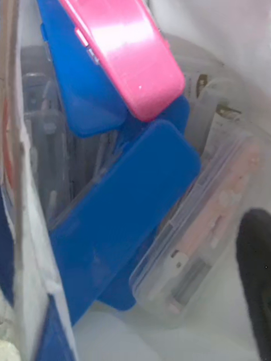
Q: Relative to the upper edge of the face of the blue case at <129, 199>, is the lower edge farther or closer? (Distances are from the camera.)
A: Farther.
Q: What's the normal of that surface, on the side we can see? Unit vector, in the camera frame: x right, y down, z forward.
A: [0.26, 0.14, -0.96]
